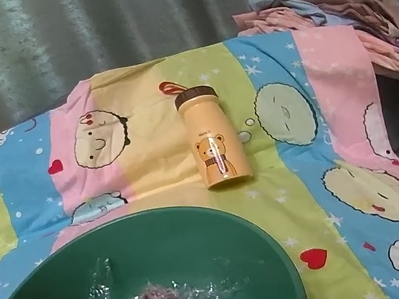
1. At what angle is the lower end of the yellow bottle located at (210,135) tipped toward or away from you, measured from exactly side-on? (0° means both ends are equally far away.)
24 deg toward me
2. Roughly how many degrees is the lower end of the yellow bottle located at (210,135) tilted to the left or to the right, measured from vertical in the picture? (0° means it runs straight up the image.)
21 deg to the right
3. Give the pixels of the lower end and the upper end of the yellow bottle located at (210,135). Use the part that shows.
(227,183) and (190,87)
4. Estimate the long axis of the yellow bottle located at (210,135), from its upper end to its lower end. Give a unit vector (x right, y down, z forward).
(0.28, 0.89, -0.36)
